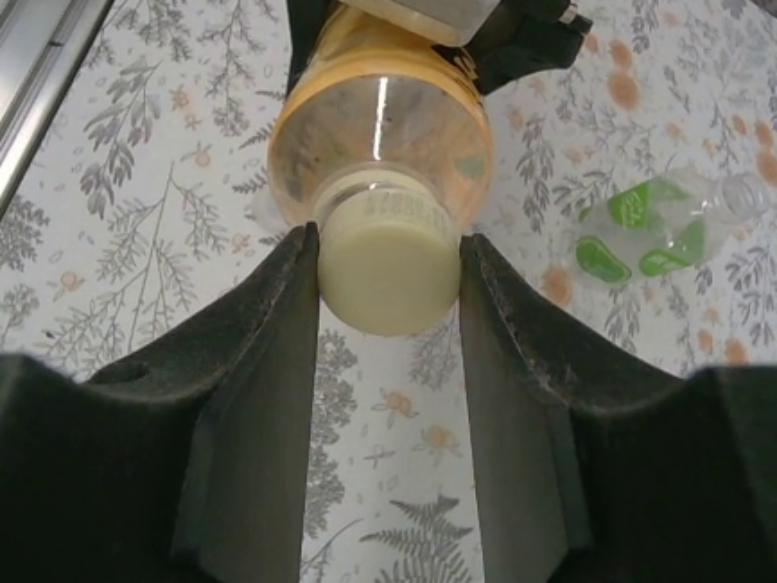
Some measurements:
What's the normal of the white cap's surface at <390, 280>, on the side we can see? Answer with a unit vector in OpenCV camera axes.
(0.04, 0.56, -0.83)
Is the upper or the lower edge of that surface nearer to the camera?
Upper.
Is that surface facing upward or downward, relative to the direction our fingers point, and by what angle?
26° up.
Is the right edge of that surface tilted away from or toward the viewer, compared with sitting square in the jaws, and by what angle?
3° away.
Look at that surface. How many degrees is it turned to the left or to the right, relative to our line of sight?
3° right.
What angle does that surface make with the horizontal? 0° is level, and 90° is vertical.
51°.
